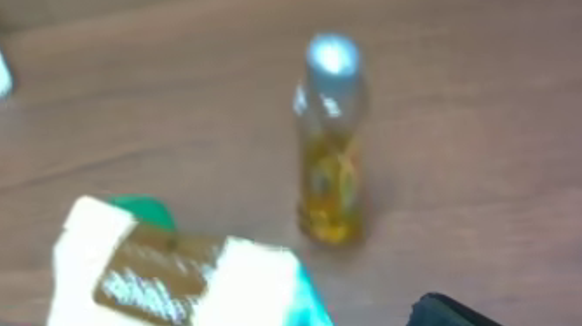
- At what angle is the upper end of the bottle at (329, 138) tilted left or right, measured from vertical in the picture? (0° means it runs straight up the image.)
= 0°.
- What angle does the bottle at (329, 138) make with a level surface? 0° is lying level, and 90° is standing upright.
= 84°.
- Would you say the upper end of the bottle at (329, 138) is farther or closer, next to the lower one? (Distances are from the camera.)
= Closer.
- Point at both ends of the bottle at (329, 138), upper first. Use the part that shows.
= (329, 33) and (329, 244)
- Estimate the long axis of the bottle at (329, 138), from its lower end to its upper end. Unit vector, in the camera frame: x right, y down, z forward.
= x=-0.03, y=-0.73, z=-0.68
